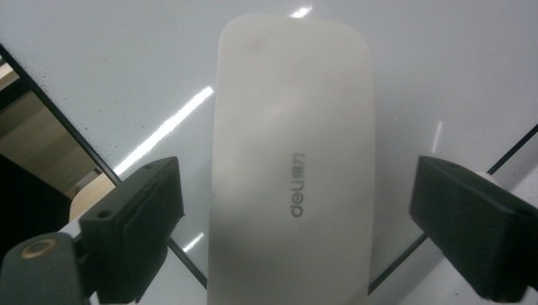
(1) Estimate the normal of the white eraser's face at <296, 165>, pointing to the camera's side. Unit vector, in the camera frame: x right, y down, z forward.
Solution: x=0.05, y=-0.10, z=-0.99
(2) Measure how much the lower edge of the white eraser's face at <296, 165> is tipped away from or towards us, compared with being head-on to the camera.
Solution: Towards by 3°.
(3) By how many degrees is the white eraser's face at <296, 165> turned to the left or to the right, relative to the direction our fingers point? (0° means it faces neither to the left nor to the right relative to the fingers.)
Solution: Right by 3°.
